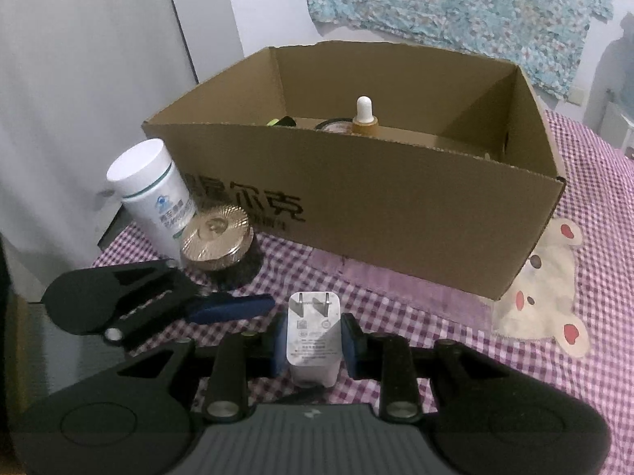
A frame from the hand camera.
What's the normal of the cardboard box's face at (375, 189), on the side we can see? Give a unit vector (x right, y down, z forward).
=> (-0.42, 0.75, -0.51)
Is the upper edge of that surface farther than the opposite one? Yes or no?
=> no
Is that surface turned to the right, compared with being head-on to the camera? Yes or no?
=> no
